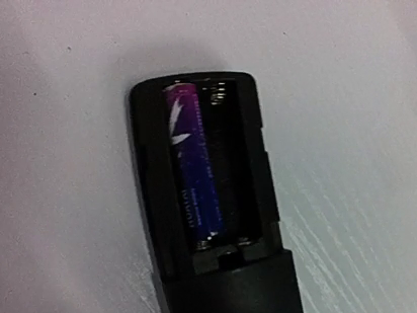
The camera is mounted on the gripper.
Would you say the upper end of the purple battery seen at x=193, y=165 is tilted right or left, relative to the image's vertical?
Left
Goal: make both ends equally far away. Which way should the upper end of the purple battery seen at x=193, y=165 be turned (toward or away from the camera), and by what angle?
Turn it 7° toward the camera
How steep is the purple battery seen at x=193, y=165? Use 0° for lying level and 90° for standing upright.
0°
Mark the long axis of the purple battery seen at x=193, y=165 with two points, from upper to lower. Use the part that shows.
x=179, y=83 and x=212, y=247
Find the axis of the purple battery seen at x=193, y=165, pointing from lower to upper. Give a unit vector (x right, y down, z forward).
(-0.21, -0.97, 0.13)
